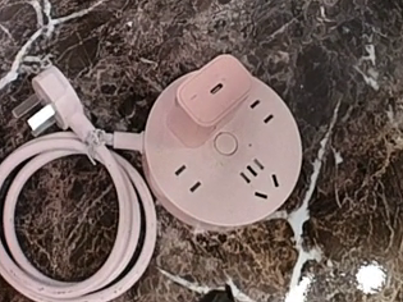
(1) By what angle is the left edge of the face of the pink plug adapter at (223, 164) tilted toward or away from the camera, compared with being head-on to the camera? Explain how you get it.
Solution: Normal (right, down, forward): [0.19, -0.26, -0.95]
Result: 14° toward
